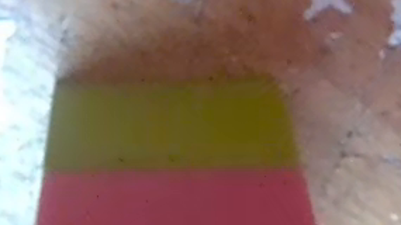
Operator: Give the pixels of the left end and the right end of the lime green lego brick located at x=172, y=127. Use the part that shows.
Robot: x=45, y=133 and x=297, y=121
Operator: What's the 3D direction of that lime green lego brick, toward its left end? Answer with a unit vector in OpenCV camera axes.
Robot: x=-1.00, y=0.04, z=-0.06
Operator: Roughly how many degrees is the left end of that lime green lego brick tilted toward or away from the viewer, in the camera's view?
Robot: 2 degrees toward
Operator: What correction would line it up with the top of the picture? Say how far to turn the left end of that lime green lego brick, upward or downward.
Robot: turn it 3 degrees up
